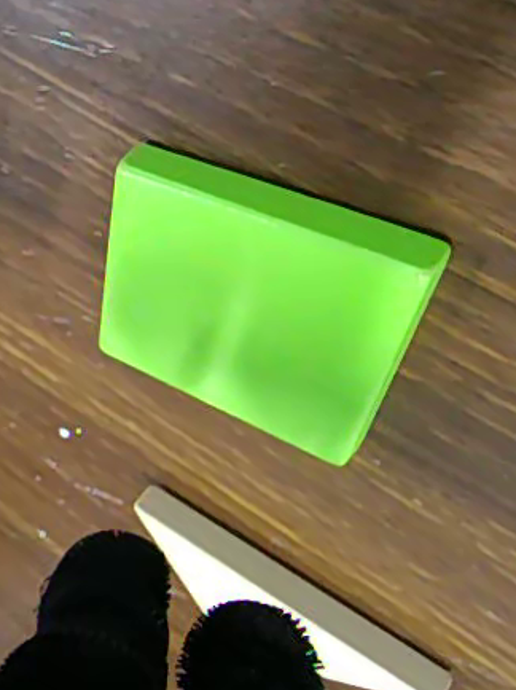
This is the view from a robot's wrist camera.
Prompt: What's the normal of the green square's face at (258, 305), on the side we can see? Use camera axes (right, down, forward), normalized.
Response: (-0.43, 0.61, -0.66)

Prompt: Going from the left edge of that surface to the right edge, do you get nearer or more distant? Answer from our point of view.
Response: Nearer.

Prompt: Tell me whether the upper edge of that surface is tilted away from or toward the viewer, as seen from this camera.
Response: Toward the viewer.

